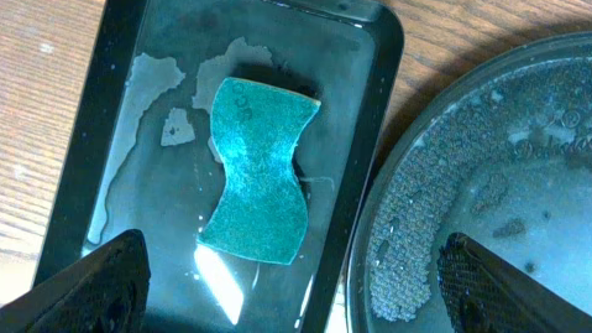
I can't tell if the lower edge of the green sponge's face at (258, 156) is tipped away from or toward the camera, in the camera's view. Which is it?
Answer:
Away from the camera
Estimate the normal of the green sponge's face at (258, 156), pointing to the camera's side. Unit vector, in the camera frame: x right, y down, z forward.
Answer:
x=0.07, y=0.23, z=-0.97
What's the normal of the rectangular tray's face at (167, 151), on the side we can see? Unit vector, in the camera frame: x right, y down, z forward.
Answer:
x=0.02, y=0.14, z=-0.99
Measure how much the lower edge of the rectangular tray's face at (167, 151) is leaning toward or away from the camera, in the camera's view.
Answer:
Away from the camera by 6 degrees
